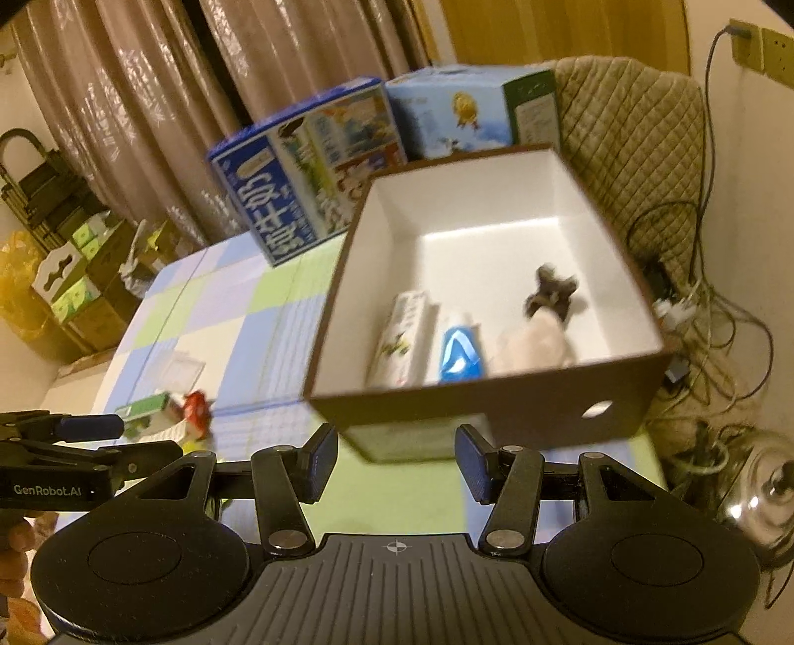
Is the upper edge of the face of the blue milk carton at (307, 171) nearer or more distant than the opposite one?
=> Nearer
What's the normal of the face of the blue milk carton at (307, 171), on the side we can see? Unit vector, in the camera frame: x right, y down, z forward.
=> (0.35, 0.61, -0.71)
